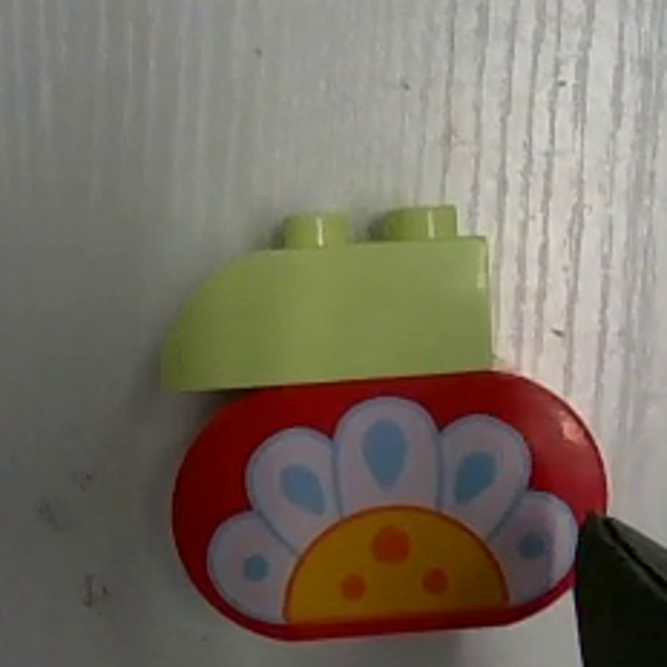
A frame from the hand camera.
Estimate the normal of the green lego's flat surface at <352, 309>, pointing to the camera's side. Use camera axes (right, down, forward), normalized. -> [0.00, 0.04, -1.00]
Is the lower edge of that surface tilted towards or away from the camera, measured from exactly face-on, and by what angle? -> away by 1 degree
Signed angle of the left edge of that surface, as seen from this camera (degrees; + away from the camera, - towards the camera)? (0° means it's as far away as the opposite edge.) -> -1
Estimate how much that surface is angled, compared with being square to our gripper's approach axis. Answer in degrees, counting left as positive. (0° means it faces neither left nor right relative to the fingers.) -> 1
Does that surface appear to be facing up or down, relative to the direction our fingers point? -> up
